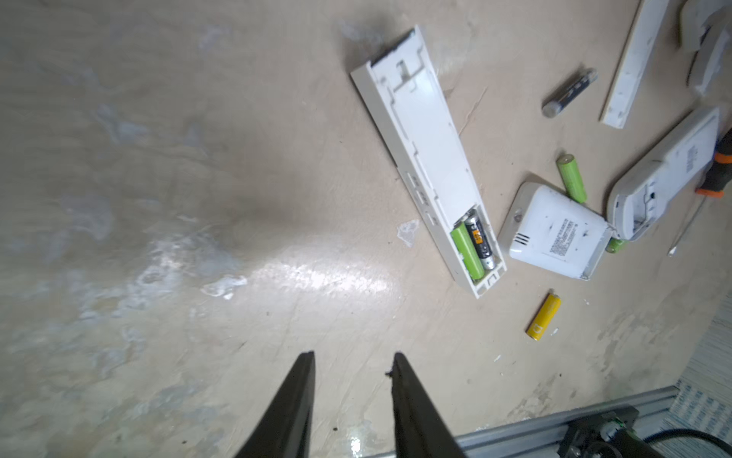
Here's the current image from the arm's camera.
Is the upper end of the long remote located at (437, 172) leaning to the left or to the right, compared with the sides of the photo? left
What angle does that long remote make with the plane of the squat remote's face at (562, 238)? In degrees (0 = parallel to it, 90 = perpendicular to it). 2 degrees
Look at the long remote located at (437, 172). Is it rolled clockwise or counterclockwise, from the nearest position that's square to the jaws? CCW
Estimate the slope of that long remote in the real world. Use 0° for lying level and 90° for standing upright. 0 degrees
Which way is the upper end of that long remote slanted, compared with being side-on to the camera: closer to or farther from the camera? closer
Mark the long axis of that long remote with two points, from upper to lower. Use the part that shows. (382, 49) and (490, 294)
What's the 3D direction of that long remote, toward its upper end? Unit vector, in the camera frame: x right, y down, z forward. [-0.50, -0.71, -0.49]
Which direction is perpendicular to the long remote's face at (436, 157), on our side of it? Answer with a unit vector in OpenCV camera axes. [0.37, 0.33, -0.87]
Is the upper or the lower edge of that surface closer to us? upper
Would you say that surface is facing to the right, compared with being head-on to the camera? yes
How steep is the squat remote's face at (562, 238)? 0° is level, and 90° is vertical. 2 degrees
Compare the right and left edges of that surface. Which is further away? right
